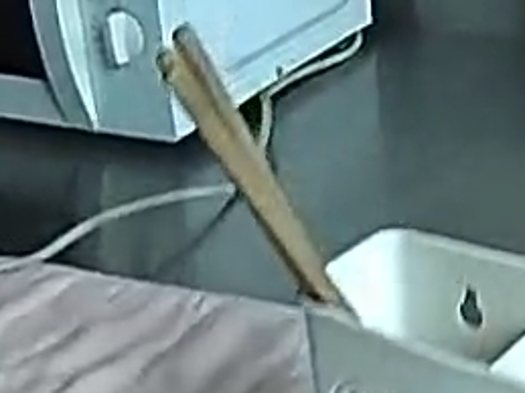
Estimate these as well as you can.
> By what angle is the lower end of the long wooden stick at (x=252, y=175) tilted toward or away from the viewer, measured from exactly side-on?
22° away from the viewer
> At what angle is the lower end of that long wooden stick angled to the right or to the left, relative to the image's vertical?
31° to the right
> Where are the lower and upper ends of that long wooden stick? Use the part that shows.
(x=338, y=314) and (x=167, y=35)
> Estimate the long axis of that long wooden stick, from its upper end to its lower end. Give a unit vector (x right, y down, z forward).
(0.49, 0.79, 0.38)
